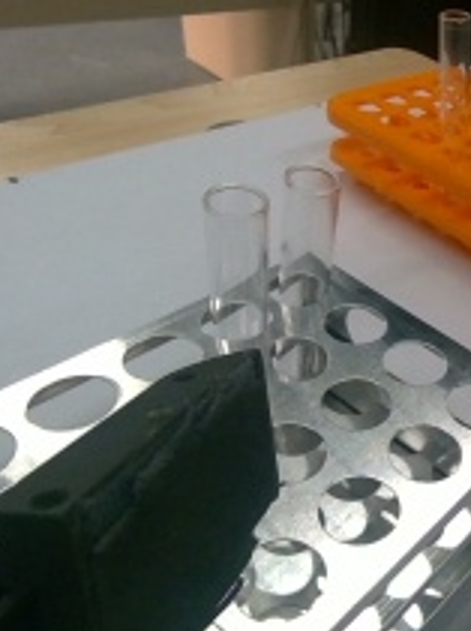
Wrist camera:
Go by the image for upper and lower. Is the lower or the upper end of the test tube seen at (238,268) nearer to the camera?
Upper.
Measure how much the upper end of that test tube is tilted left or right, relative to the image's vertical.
Left by 1 degree.
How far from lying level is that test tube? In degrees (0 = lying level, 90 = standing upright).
83 degrees.
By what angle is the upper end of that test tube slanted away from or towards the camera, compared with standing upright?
Towards by 6 degrees.
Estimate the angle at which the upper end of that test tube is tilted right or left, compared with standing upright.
Right by 4 degrees.
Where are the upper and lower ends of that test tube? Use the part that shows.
(237,184) and (238,350)
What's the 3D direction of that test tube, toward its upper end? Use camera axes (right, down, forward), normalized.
[0.00, -0.70, -0.71]
